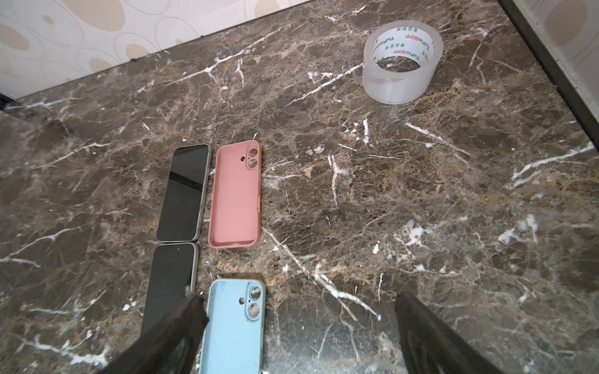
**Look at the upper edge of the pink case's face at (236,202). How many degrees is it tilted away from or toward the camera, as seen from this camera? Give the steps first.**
Normal (right, down, forward): [-0.22, -0.32, -0.92]
Result: 17° away

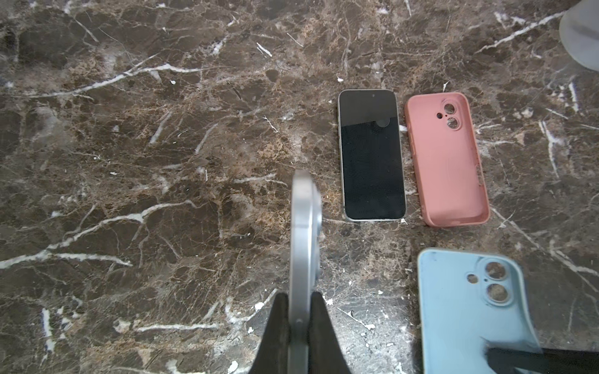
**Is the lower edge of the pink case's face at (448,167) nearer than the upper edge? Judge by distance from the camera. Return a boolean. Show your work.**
Normal (right, down, forward): [0.05, -0.16, -0.99]
Result: true

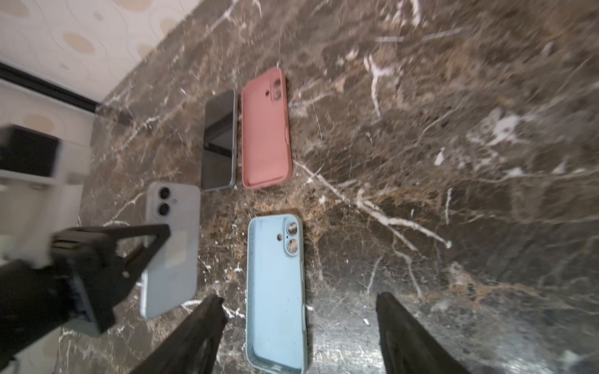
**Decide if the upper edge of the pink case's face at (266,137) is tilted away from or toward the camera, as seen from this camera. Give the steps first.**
Normal (right, down, forward): [-0.49, -0.17, -0.85]
Result: away

